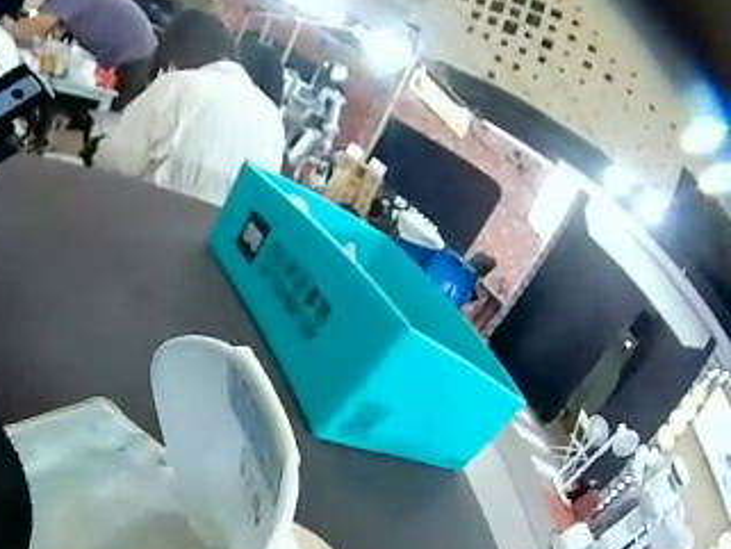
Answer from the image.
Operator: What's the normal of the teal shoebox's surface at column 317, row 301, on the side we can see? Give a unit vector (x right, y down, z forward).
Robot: [-0.63, -0.32, -0.71]
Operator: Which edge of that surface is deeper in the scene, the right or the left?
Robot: the left edge
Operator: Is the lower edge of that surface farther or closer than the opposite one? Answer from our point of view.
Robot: closer
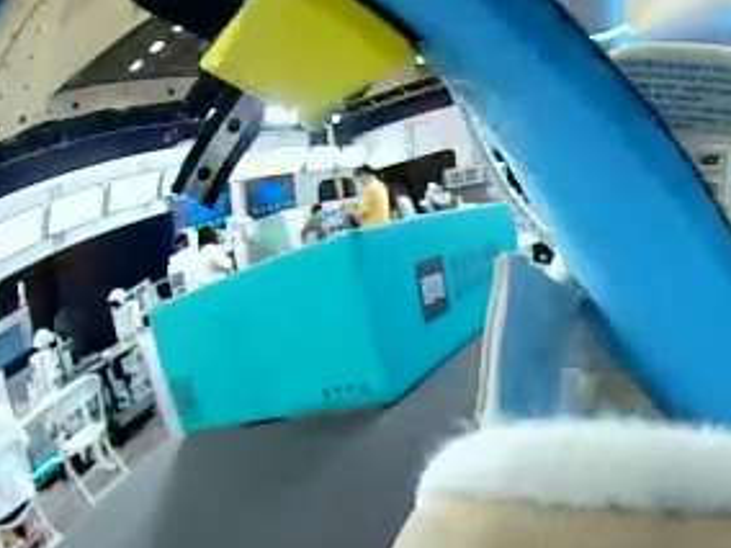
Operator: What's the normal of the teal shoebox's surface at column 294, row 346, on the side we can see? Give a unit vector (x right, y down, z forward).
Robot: [-0.53, 0.20, -0.83]
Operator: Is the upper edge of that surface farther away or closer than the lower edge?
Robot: closer
